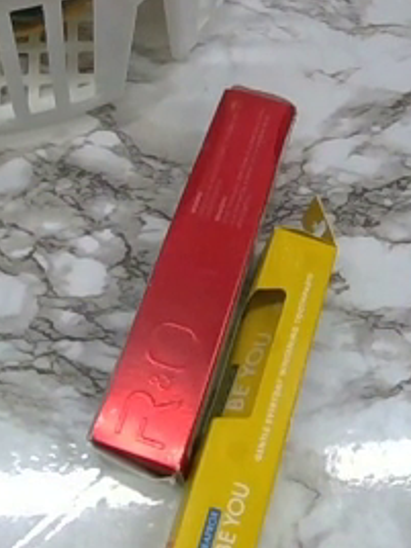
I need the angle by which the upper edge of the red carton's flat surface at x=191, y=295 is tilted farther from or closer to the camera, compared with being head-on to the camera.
17° farther from the camera

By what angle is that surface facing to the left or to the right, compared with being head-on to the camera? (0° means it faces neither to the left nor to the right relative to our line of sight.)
3° to the right

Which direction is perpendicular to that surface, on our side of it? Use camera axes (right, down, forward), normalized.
[0.07, -0.31, -0.95]

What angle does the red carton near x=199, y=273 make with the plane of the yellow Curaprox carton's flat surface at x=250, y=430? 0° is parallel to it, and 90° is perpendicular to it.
0°

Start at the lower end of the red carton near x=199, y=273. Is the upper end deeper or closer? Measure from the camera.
deeper

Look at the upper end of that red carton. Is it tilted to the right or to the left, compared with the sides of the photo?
to the right

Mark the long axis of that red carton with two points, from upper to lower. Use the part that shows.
x=259, y=92 and x=135, y=467

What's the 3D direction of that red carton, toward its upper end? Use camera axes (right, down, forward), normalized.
[0.30, -0.90, 0.32]

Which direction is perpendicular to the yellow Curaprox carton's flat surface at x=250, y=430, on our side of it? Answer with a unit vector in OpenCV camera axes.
[0.06, -0.32, -0.95]

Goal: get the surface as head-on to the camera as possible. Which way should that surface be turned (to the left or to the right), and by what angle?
turn it 7° to the left

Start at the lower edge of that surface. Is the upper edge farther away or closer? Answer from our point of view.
farther away

